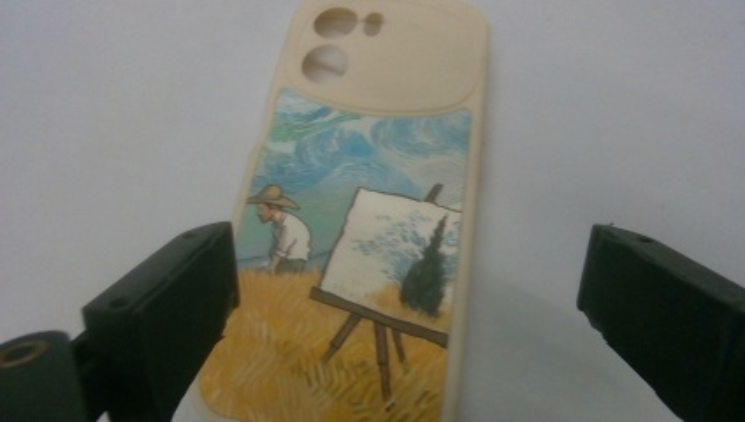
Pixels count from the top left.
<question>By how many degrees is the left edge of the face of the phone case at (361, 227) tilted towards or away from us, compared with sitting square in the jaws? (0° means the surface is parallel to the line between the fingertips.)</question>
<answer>away by 4 deg</answer>
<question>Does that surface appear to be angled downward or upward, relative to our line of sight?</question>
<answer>up</answer>
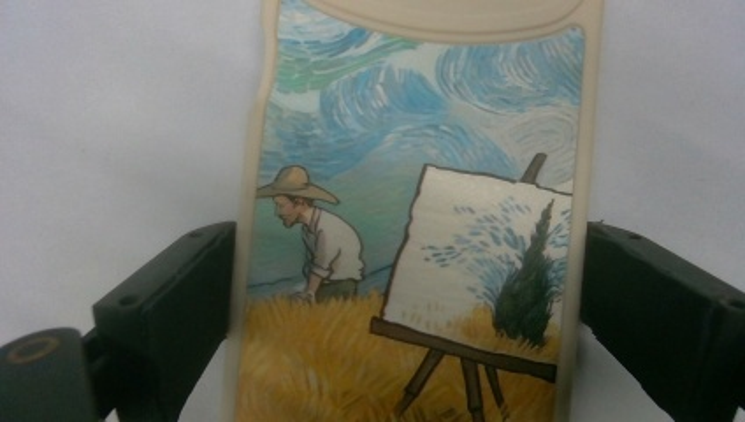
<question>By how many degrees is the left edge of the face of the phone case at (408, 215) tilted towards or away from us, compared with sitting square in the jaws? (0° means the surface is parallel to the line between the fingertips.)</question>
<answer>away by 1 deg</answer>
